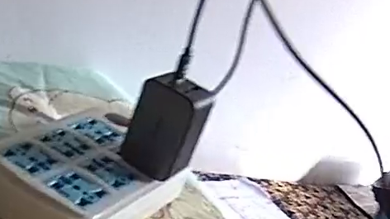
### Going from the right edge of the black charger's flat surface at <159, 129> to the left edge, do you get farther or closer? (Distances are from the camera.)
farther

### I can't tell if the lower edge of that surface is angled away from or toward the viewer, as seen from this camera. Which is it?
away

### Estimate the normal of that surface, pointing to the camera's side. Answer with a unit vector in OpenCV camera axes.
x=-0.38, y=0.18, z=-0.91

